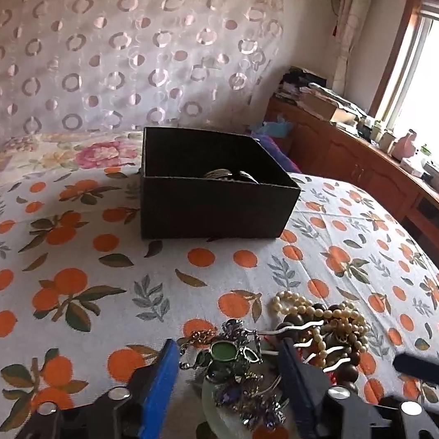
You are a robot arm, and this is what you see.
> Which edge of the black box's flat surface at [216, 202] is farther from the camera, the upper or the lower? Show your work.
Normal (right, down, forward): (0.23, 0.62, -0.75)
Result: lower
